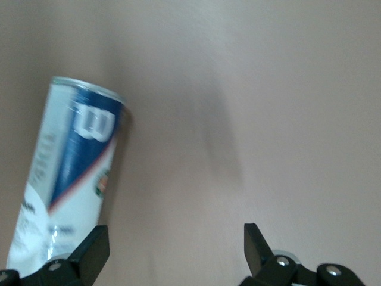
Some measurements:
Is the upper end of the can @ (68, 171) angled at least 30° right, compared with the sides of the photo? No.
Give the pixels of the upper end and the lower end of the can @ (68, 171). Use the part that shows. (92, 83) and (41, 276)
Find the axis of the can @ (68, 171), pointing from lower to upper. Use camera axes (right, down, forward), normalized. [0.24, -0.97, 0.05]
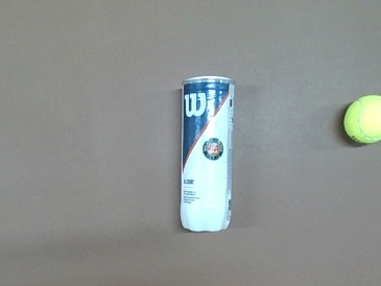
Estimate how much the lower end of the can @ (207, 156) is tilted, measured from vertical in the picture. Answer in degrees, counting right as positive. -2
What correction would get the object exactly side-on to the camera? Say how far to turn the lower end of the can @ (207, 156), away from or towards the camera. Turn it away from the camera by 2°.
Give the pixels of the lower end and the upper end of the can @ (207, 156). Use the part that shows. (205, 231) and (209, 76)
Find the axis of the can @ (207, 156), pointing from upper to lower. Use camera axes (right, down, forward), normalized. [-0.02, 1.00, -0.07]
